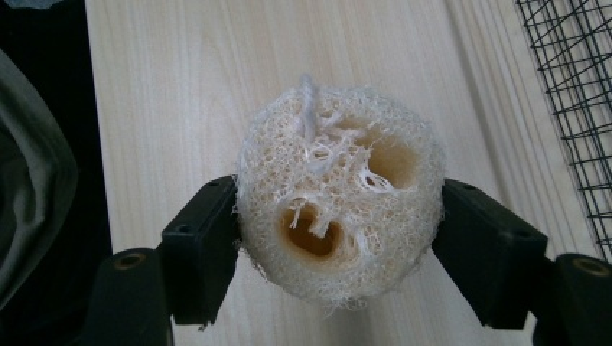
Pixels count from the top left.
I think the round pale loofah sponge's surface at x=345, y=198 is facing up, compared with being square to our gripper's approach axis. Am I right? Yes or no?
yes
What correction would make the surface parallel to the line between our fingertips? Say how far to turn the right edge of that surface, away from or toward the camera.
turn it 2° toward the camera
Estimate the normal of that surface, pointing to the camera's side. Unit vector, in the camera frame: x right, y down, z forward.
x=0.04, y=0.00, z=-1.00
